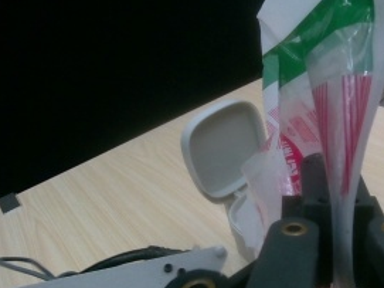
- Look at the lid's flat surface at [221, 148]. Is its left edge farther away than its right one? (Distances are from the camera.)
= No
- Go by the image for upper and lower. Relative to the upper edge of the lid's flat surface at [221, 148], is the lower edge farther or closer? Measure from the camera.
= Farther
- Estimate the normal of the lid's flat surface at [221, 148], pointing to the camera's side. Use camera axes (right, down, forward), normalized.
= x=0.58, y=0.28, z=-0.77
